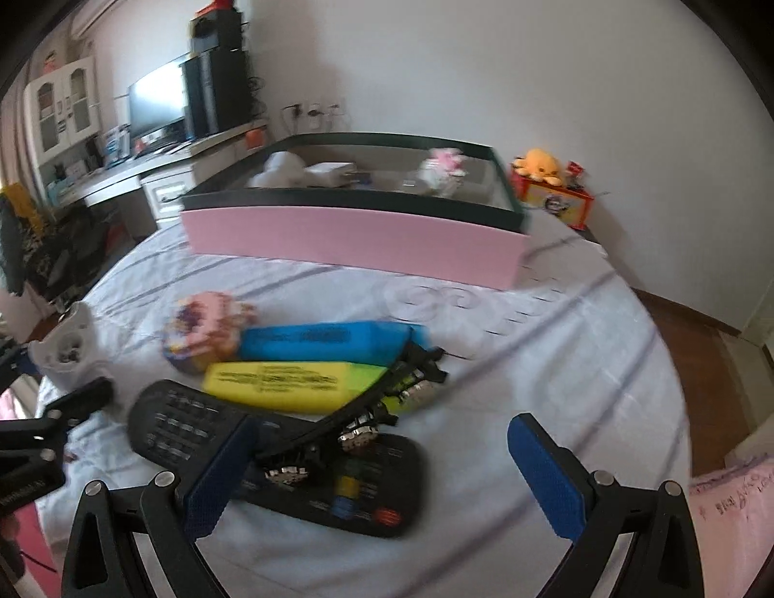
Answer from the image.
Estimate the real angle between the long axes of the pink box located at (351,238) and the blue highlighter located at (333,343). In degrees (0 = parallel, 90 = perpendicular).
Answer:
13°
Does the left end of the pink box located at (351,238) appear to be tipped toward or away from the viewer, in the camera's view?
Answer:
away
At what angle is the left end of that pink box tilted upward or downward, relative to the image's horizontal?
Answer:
6° up
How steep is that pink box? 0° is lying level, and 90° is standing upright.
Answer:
1°
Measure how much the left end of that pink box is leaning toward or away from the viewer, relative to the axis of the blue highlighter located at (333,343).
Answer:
9° away
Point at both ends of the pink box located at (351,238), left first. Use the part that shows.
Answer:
(179,230) and (523,268)
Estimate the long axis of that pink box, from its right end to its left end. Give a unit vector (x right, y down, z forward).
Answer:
[-0.98, -0.16, 0.13]
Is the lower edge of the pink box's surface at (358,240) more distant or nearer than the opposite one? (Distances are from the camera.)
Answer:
more distant
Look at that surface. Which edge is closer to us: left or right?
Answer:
right
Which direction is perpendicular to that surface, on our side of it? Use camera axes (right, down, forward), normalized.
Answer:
[-0.20, 0.62, -0.76]
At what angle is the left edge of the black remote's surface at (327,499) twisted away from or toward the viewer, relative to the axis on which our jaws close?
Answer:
4° toward
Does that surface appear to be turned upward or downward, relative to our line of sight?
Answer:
up
